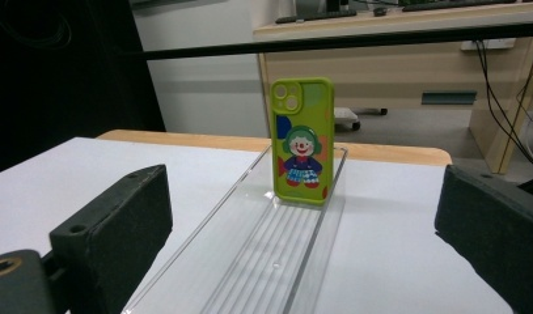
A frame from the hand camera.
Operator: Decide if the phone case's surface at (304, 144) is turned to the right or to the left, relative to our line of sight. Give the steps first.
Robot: Normal (right, down, forward): [-0.41, 0.25, -0.88]
Result: To the left.
